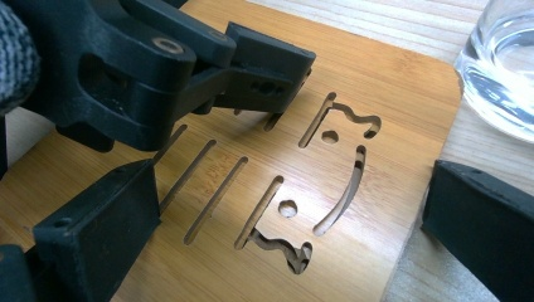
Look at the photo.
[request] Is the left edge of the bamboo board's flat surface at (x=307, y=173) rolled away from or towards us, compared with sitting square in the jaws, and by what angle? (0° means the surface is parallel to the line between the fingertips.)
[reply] 9 degrees away
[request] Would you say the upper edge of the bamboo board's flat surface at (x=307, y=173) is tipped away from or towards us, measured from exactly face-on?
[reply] away
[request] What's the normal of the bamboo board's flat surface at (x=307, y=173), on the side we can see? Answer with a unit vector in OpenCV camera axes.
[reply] [-0.14, -0.41, -0.90]
